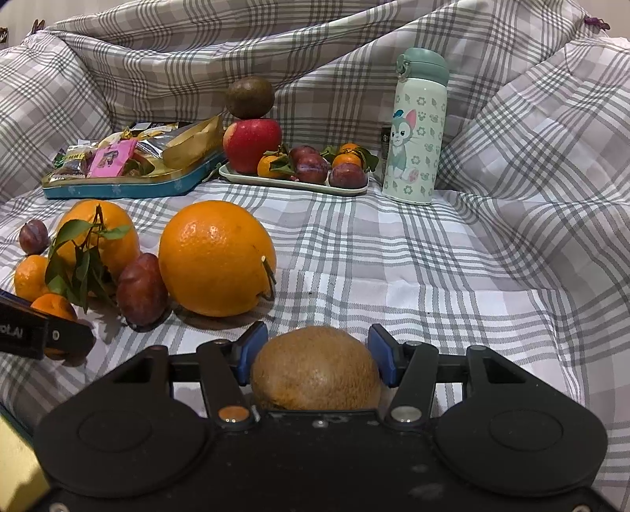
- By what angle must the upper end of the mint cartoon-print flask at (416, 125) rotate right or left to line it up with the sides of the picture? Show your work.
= Ends: upper (422, 48); lower (407, 203)
Result: turn it left by 6°
